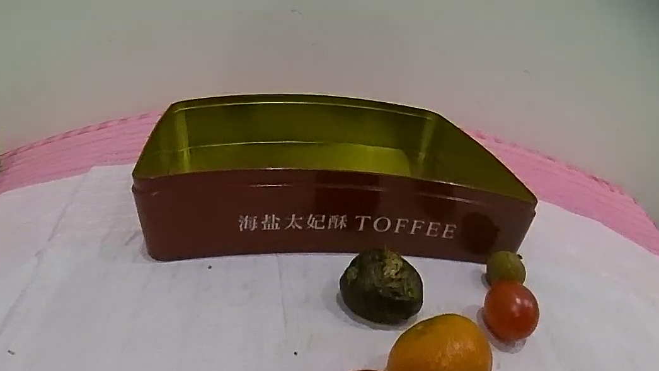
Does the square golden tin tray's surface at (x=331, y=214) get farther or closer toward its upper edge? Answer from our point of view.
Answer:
closer
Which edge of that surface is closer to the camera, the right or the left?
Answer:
left
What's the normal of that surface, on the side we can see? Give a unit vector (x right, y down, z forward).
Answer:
(0.18, 0.42, -0.89)
